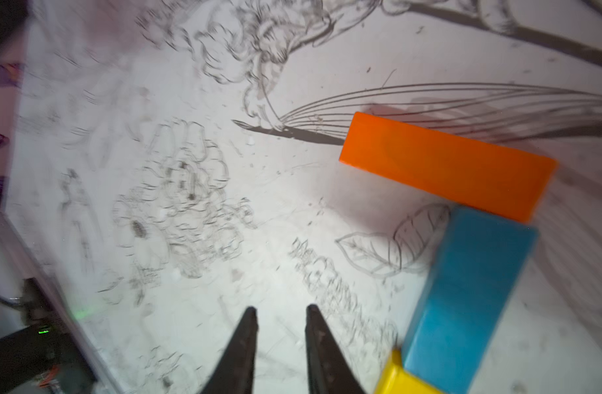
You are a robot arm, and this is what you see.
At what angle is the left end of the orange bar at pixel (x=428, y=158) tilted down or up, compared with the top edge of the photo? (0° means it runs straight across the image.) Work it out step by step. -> Ends: left (x=347, y=133); right (x=545, y=195)
Result: up by 17 deg
